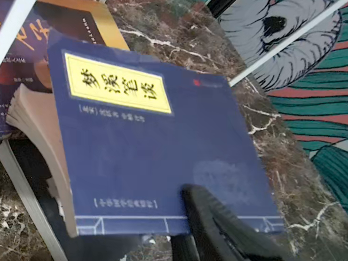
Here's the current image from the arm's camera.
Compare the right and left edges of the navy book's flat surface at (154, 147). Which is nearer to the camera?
left
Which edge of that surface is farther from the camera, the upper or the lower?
upper
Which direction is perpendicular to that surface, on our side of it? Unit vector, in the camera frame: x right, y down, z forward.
(0.67, -0.49, -0.55)
